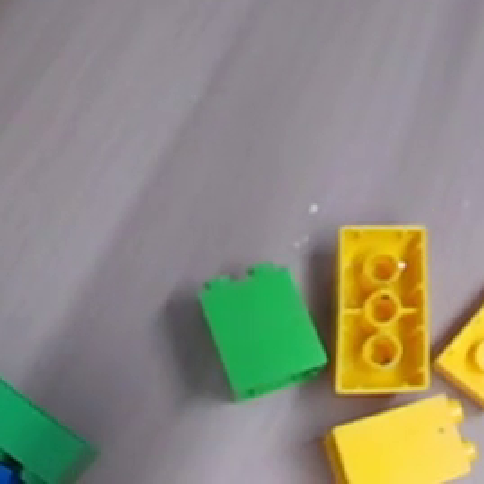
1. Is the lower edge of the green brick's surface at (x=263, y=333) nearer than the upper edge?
yes
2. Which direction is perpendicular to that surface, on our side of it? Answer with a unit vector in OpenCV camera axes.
[-0.03, -0.31, -0.95]
